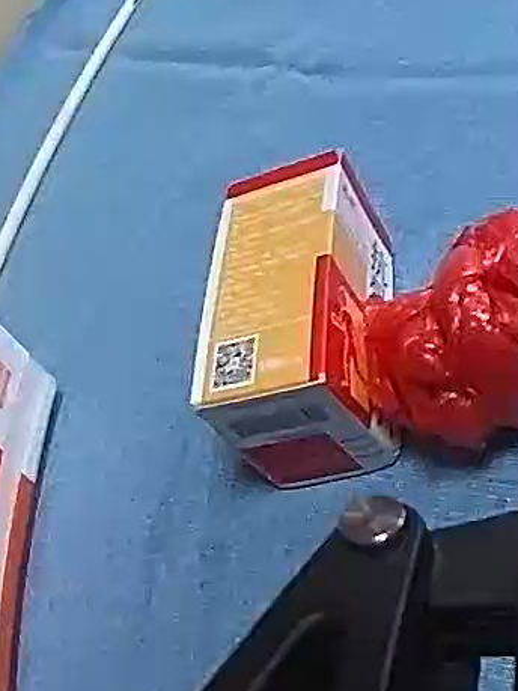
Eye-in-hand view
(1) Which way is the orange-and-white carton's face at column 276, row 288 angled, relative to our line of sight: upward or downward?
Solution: Up.
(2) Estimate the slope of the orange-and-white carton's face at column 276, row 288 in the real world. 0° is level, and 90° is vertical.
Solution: 2 deg.
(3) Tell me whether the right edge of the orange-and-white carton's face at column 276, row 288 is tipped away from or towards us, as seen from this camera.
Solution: Towards.
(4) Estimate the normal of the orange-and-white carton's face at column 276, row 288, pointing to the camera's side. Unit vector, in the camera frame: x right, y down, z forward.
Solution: x=-0.56, y=-0.51, z=-0.65
